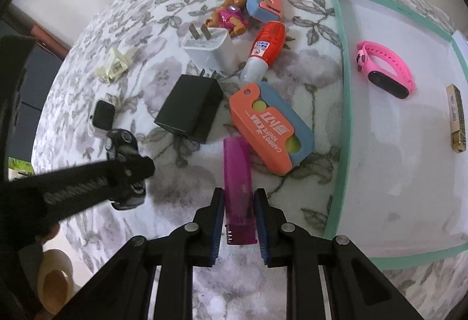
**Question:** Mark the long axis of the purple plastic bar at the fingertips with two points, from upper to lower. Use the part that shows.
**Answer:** (235, 136) and (242, 245)

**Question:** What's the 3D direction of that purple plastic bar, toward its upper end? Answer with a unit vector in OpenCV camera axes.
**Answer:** x=-0.06, y=-0.94, z=0.32

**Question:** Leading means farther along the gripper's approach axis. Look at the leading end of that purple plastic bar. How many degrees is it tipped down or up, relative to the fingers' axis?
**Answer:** Up by 52 degrees.

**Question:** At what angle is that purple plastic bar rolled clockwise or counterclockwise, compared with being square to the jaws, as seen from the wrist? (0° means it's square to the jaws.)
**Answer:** Counterclockwise by 5 degrees.

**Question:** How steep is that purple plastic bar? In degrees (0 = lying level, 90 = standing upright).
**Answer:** 9 degrees.

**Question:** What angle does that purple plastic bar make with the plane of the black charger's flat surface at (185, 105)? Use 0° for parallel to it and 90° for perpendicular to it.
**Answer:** 5 degrees.

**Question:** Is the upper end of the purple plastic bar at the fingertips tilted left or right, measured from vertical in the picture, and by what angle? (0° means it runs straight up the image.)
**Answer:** Left by 4 degrees.

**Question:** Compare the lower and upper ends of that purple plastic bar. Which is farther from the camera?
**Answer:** The upper end.

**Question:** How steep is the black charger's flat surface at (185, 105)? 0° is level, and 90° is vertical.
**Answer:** 5 degrees.

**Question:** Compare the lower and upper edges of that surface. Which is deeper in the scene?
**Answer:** The upper edge.

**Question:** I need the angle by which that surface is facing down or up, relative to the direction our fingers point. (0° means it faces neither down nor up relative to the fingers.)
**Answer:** Up by 32 degrees.

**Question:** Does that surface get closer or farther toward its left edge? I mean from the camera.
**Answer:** Farther.

